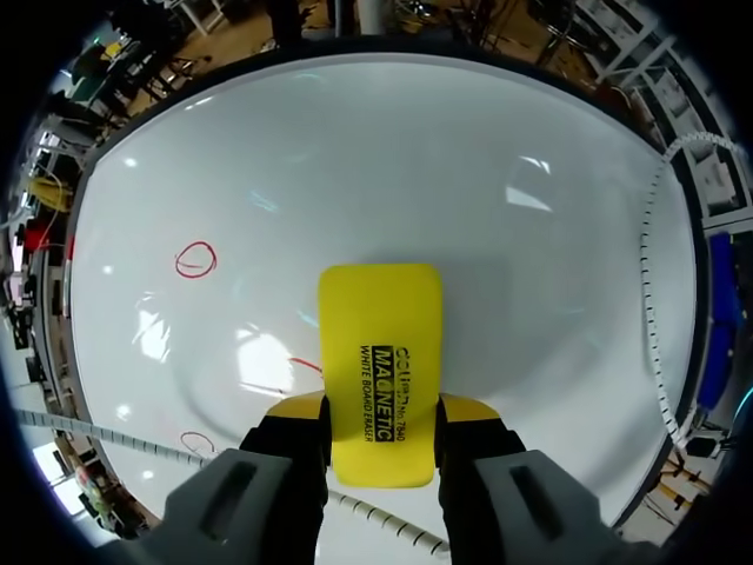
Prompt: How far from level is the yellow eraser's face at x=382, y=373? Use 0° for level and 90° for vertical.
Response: 2°

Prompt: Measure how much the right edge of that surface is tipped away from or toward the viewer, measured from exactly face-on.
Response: 0°

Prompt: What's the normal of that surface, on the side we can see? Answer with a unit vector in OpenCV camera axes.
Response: [-0.03, -0.05, -1.00]

